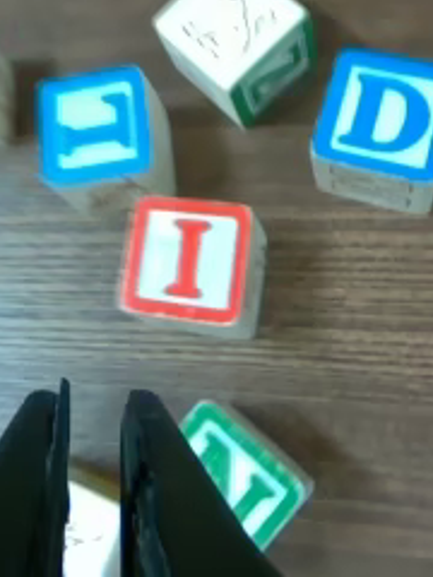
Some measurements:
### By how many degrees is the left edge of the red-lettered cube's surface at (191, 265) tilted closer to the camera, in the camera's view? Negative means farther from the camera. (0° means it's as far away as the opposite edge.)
-12

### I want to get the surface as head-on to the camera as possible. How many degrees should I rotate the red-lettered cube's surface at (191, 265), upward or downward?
Turn it 12° down.

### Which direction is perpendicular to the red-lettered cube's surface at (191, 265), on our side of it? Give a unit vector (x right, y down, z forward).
x=-0.17, y=-0.18, z=-0.97

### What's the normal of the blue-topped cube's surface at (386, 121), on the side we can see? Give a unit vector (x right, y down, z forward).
x=-0.18, y=-0.16, z=-0.97

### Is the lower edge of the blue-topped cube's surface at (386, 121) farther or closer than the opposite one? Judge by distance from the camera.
Closer.

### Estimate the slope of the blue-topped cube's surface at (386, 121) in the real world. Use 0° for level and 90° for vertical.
1°.

